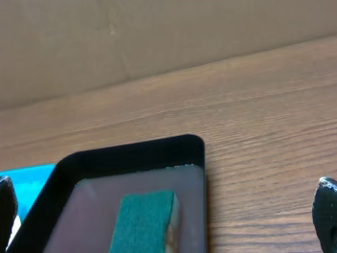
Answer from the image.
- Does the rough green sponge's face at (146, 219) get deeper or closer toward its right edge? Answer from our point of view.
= Closer
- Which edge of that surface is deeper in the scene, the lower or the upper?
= Upper
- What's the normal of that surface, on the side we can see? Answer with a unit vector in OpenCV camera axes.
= x=-0.27, y=-0.80, z=-0.54
